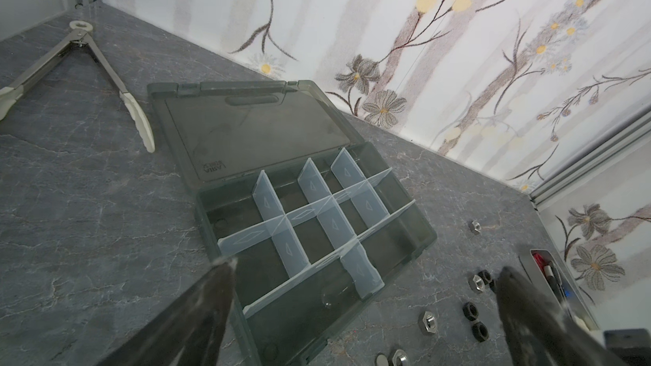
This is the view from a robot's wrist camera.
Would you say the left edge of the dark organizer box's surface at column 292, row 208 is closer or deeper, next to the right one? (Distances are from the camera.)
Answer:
closer
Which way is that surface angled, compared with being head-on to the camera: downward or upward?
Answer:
up
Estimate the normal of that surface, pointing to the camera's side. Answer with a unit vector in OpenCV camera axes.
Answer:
[0.40, -0.53, -0.74]
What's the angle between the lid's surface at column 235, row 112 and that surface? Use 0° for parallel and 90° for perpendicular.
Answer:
1 degree
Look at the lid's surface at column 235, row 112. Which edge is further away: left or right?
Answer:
right
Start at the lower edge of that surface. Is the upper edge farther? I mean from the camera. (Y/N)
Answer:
Y
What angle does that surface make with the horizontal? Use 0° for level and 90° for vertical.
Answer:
2 degrees
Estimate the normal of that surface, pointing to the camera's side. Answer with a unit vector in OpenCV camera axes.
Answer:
[0.42, -0.53, -0.74]
